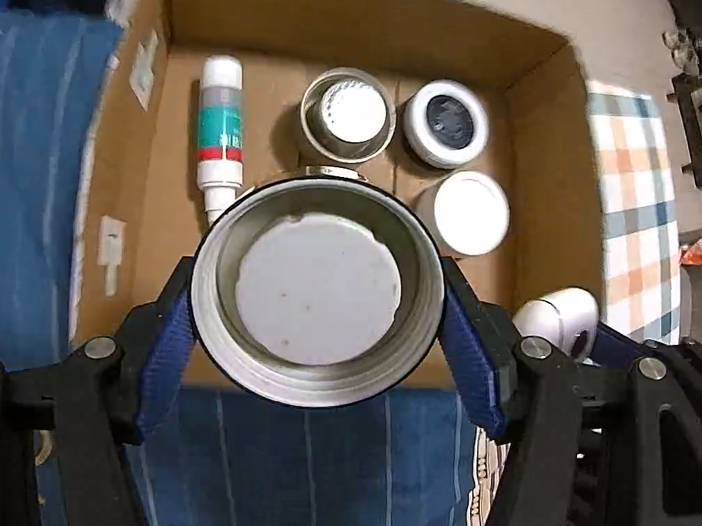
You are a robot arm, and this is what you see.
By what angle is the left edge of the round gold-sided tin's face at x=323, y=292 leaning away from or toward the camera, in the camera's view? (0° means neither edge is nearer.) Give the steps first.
Normal (right, down, forward): [0.12, 0.04, -0.99]
Result: 3° toward
